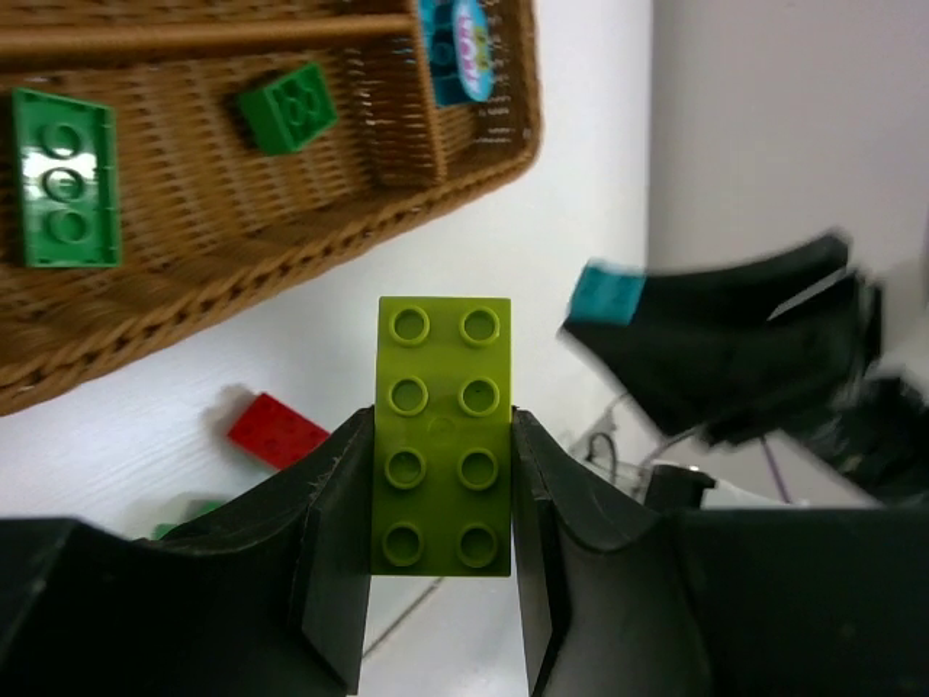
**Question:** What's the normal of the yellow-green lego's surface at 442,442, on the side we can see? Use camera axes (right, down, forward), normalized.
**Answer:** x=0.03, y=-0.20, z=-0.98

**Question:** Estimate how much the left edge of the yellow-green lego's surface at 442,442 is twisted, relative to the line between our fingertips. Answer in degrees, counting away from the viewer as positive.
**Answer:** -2

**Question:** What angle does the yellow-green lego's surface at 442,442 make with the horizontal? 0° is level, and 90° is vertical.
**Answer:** 57°

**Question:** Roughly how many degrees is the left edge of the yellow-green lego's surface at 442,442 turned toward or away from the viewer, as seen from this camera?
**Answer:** 0°

